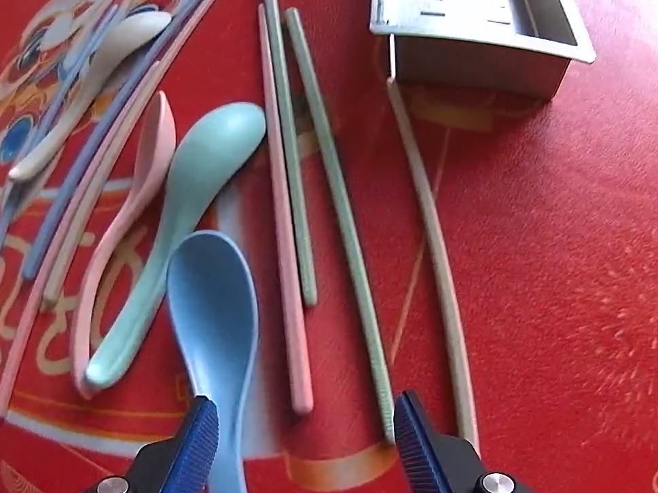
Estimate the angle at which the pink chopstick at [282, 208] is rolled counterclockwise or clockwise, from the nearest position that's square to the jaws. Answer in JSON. {"direction": "CCW", "degrees": 7}
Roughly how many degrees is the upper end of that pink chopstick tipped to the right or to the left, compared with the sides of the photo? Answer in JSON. {"direction": "left", "degrees": 6}
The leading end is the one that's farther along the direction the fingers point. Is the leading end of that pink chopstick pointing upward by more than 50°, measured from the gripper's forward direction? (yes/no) yes
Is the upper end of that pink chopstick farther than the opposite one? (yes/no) yes
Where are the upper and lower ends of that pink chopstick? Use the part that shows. [261, 5] and [304, 415]
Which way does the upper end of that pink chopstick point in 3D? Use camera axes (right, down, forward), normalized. x=-0.13, y=-0.93, z=0.34
